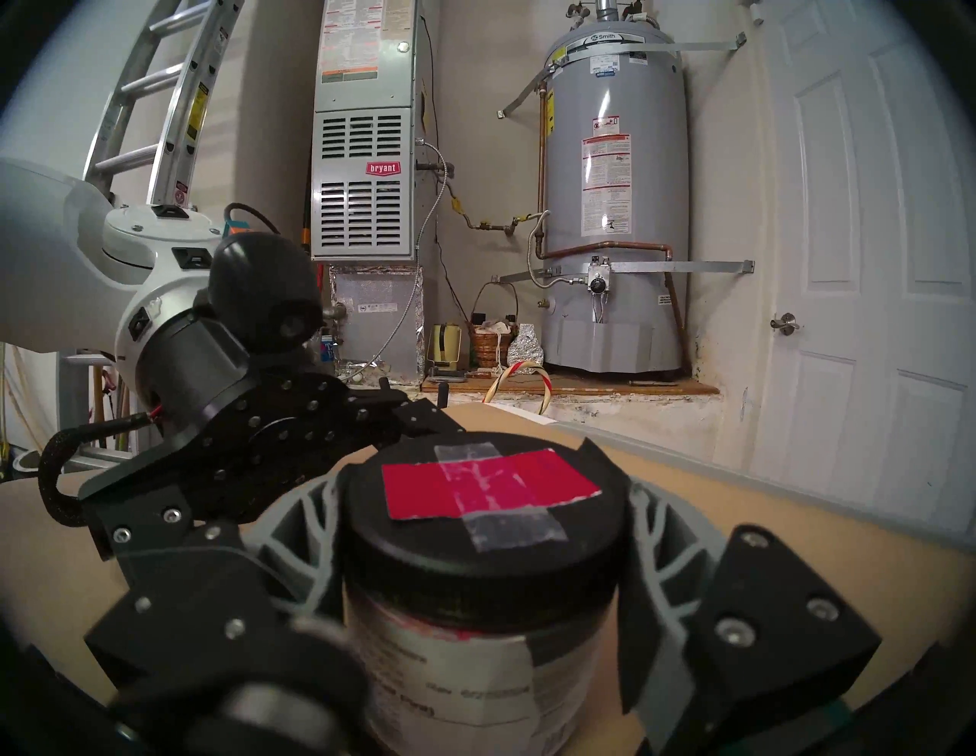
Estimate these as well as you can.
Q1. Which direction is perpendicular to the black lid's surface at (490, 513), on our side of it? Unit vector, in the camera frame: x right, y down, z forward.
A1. [0.06, -0.92, -0.39]

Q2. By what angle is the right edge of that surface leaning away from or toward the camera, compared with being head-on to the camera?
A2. away from the camera by 6 deg

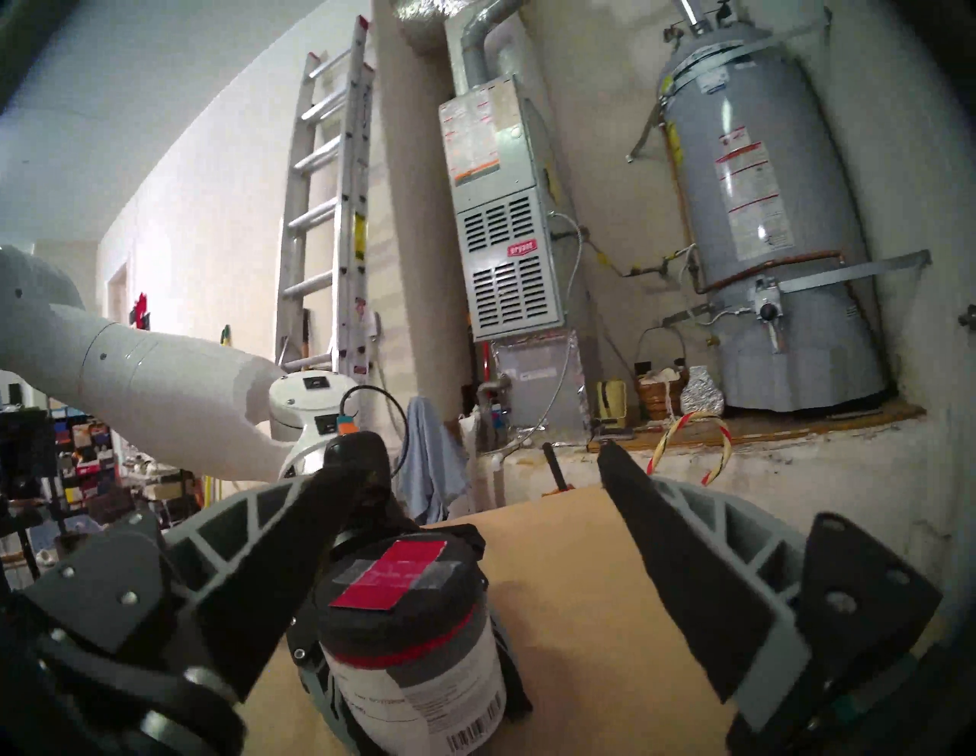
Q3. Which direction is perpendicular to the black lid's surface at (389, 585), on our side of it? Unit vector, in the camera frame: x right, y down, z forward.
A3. [-0.18, -0.98, -0.08]

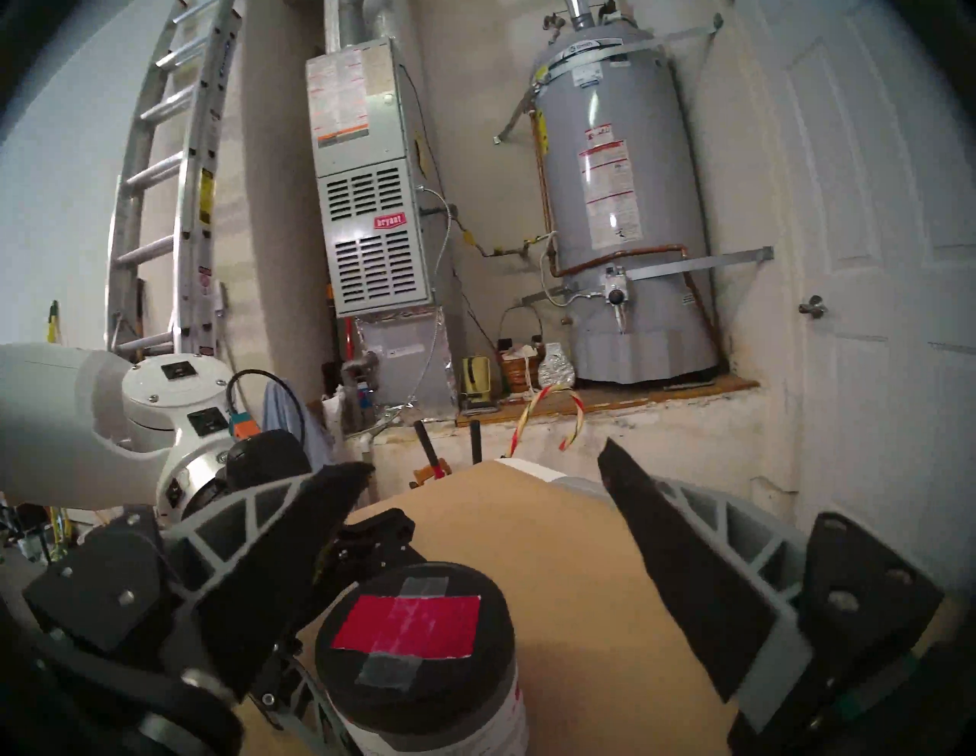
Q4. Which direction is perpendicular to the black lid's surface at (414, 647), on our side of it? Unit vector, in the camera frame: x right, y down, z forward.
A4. [-0.14, -0.96, -0.23]

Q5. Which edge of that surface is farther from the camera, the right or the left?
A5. the left edge

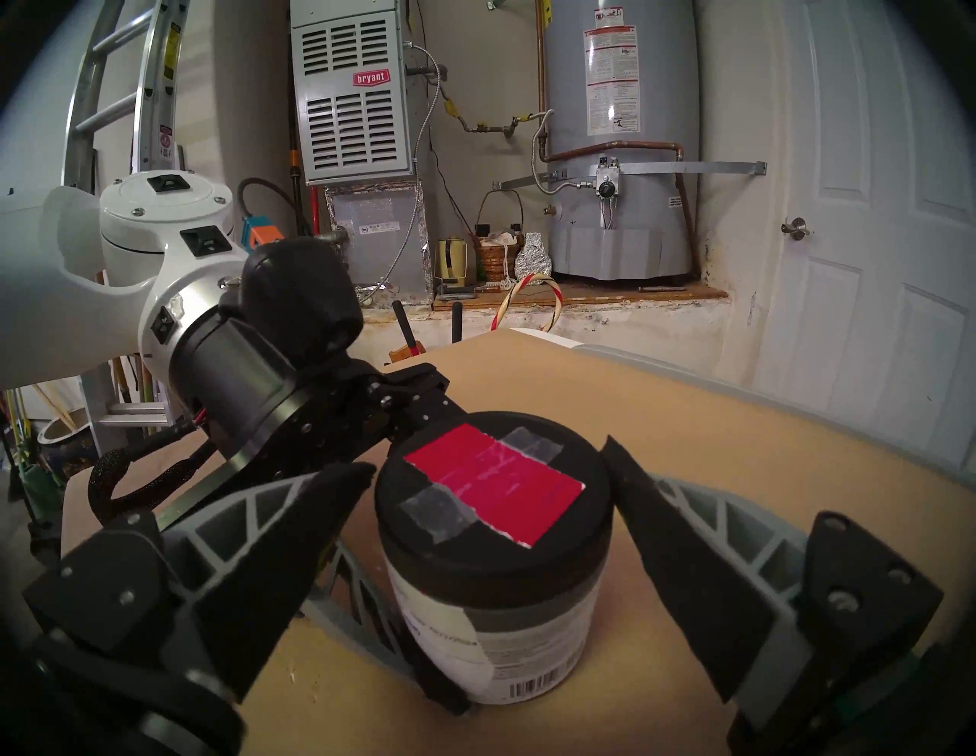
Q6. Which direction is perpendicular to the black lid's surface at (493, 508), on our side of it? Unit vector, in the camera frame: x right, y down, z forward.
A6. [0.00, -0.83, -0.55]

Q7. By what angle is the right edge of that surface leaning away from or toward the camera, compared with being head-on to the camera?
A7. away from the camera by 1 deg

